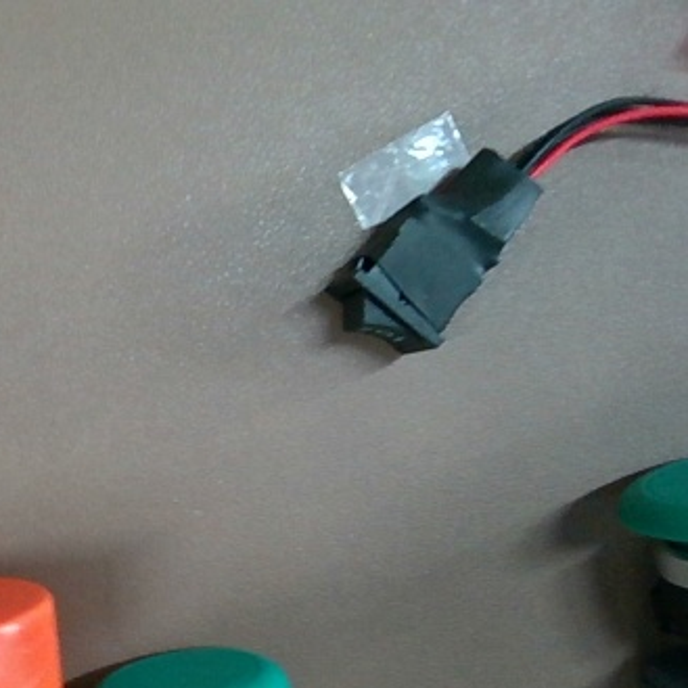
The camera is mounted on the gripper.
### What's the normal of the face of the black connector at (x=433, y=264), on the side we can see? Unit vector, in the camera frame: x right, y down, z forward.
[0.35, -0.08, -0.94]

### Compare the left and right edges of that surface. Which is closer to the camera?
Left

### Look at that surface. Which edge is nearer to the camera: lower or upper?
Lower

